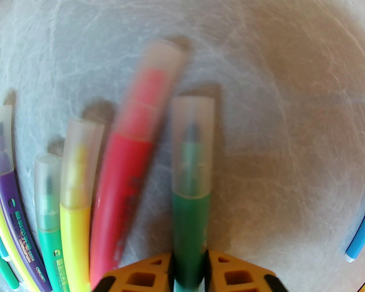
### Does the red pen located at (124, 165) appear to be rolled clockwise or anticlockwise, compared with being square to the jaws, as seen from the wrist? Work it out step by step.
Ends: upper (168, 41); lower (100, 291)
Axis, lower to upper (right, down, forward): [0.31, -0.95, -0.01]
Fingers: [0.01, -0.41, 0.91]
Result: Clockwise.

